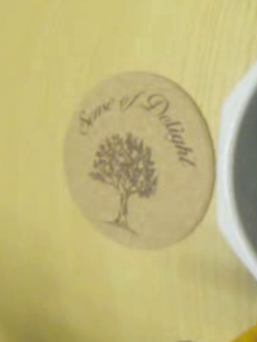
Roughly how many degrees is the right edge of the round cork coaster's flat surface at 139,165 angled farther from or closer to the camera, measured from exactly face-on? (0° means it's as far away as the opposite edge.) 36° closer
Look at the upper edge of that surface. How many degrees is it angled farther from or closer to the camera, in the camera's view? 0°
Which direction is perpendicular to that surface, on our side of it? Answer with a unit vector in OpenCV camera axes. x=-0.61, y=0.02, z=-0.79
